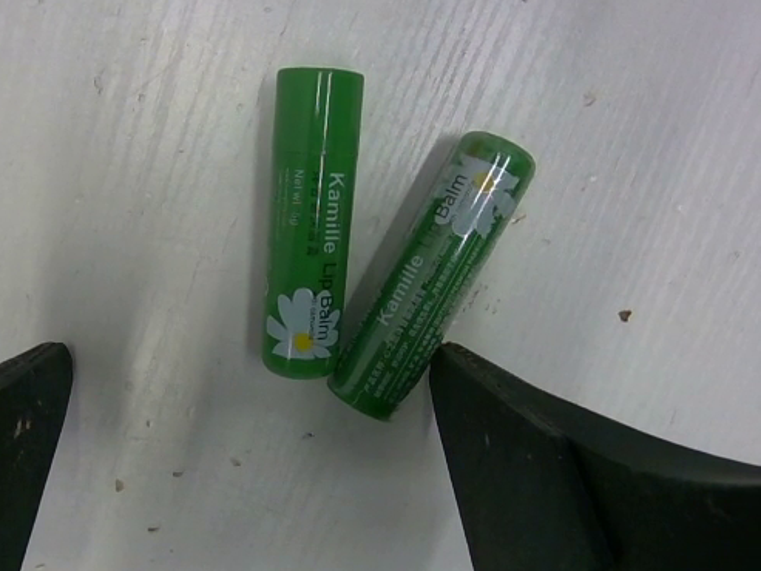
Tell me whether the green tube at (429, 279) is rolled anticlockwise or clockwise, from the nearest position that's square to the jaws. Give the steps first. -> Ends: upper (502, 138); lower (360, 411)
Axis, lower to upper (right, down, forward): [0.44, -0.89, -0.07]
Fingers: [-0.11, -0.77, 0.63]
Result: Clockwise.
